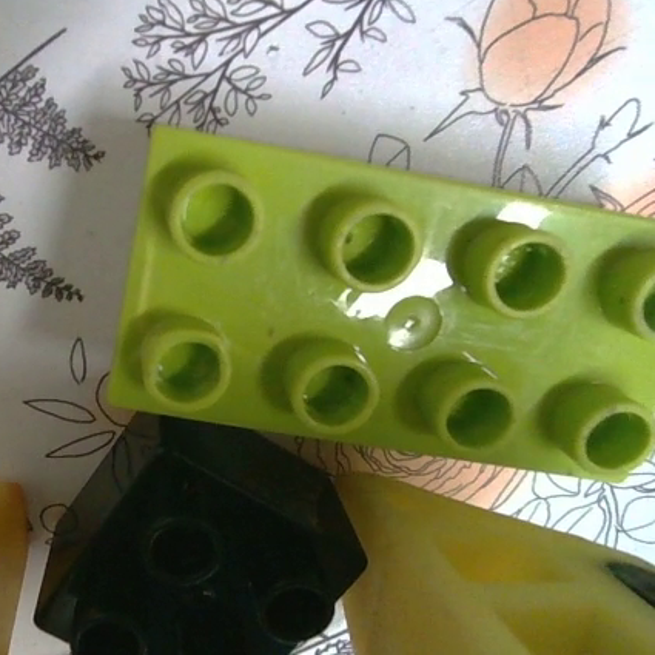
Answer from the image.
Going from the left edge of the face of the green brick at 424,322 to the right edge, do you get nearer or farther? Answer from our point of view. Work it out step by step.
Normal (right, down, forward): x=0.25, y=0.33, z=-0.91
Result: Farther
